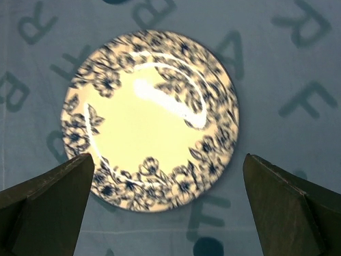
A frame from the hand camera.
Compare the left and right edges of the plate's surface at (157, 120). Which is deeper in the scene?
The left edge
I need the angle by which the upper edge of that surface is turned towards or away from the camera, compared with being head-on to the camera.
7° away from the camera
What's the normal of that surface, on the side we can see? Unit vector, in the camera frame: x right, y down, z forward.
(-0.19, -0.09, -0.98)
